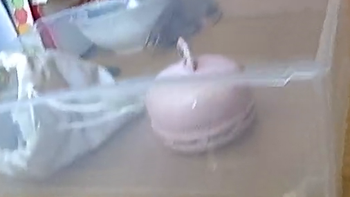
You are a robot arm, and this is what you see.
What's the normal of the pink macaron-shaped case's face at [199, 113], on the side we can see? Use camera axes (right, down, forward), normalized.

x=-0.35, y=0.60, z=-0.72

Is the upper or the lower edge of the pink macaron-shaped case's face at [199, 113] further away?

Lower.

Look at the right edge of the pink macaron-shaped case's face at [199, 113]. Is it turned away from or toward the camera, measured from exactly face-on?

Toward.

